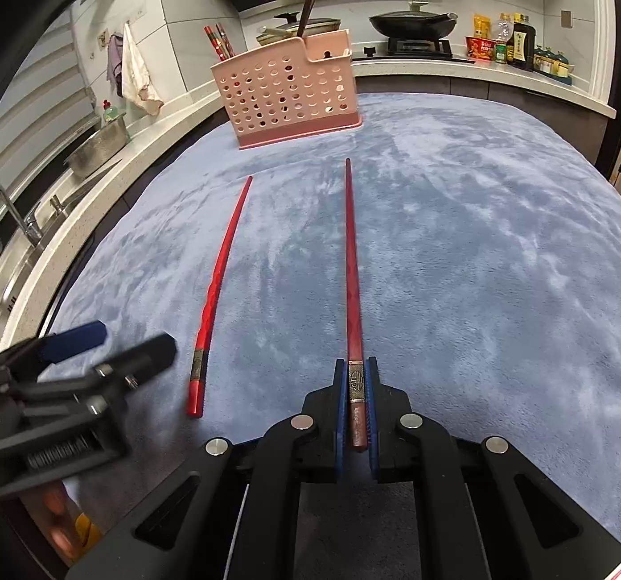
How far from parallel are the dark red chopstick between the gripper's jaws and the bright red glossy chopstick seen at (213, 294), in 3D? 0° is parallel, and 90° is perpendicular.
5 deg
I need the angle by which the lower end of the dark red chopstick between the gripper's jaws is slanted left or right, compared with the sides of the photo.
2 deg right
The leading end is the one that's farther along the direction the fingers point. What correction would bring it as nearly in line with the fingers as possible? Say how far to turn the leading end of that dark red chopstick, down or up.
Turn it 38 deg down
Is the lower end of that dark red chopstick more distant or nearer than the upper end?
Nearer
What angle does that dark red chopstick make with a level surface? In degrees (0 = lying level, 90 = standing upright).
2 deg
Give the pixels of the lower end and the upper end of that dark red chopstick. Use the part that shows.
(359, 450) and (348, 158)
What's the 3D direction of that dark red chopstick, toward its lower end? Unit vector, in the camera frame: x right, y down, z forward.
x=-0.06, y=0.78, z=-0.63
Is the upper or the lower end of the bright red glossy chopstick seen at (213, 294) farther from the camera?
The upper end
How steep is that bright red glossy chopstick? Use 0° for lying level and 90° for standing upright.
1 deg
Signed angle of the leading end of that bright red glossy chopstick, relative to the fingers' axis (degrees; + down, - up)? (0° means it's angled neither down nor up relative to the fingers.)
-38
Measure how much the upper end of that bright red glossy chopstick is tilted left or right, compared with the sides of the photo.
13 deg right
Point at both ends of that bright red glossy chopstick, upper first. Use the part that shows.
(251, 175) and (194, 417)
